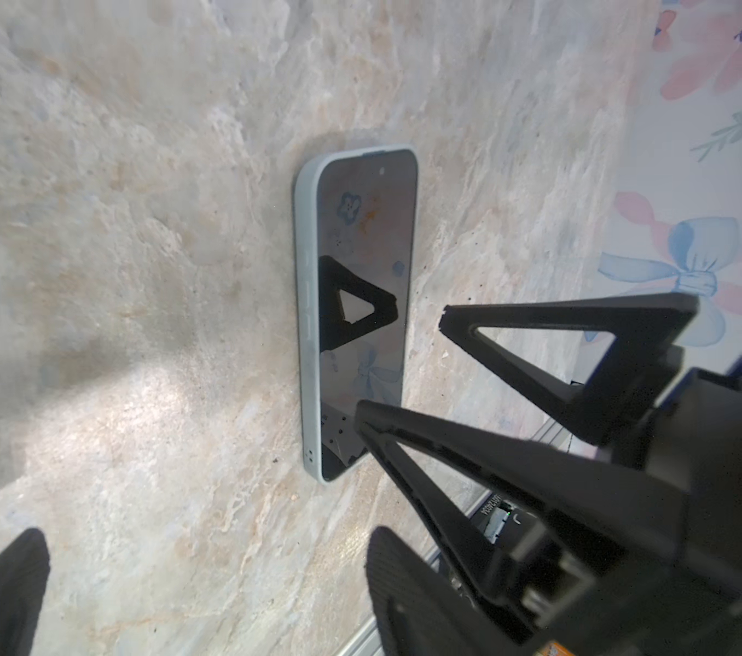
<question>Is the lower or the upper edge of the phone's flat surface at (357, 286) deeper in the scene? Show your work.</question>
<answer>Normal (right, down, forward): x=0.83, y=0.24, z=-0.50
Result: lower</answer>
